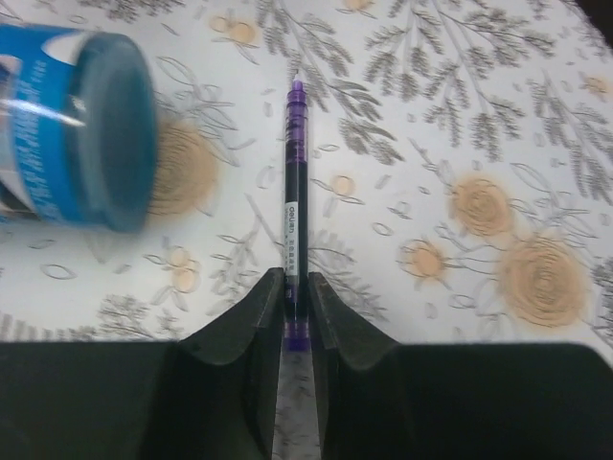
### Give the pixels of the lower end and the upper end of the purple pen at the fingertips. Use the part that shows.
(296,350) and (297,78)

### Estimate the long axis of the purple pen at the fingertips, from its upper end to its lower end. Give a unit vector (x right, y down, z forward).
x=0.00, y=0.97, z=-0.24

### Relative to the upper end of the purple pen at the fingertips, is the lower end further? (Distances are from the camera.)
no

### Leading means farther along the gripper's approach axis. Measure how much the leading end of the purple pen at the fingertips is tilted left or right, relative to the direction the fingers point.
0°

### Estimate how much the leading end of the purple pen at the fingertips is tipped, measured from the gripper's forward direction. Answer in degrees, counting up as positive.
27

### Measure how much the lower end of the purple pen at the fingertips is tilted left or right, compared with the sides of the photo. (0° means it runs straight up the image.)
0°

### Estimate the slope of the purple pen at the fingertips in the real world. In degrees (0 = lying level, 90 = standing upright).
0°

